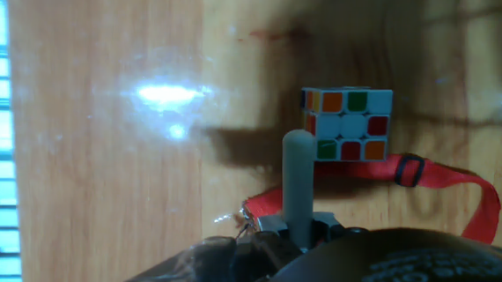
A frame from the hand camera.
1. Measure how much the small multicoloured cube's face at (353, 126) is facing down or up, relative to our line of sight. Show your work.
Normal (right, down, forward): (0.09, 0.19, -0.98)
Result: down by 10 degrees
